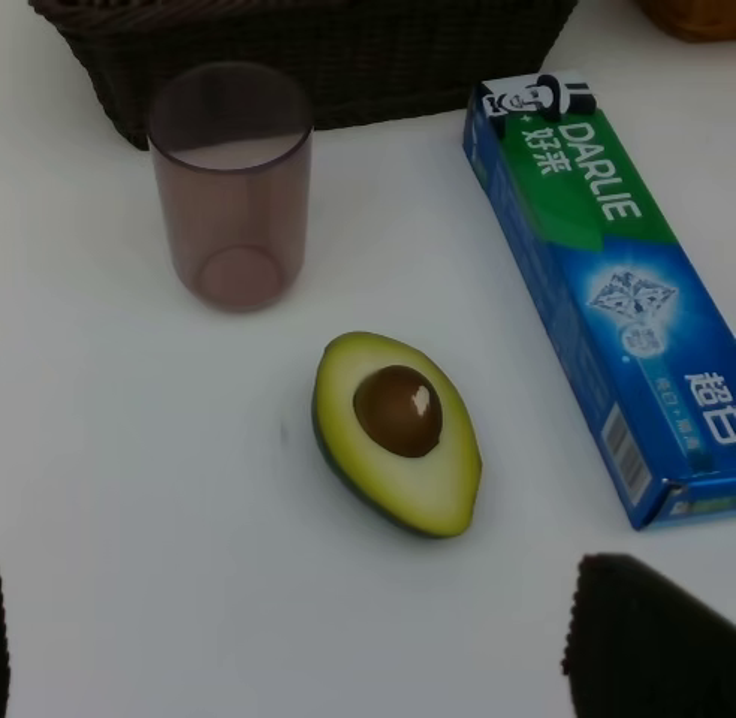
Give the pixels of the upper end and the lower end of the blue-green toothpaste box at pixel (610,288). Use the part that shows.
(509,70) and (718,517)
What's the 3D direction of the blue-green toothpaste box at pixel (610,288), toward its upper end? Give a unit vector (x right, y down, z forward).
x=-0.21, y=-0.81, z=0.54
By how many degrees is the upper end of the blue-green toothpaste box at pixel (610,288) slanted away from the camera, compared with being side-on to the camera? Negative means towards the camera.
34
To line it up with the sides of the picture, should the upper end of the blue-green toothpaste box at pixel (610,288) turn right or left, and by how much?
turn it 25 degrees right
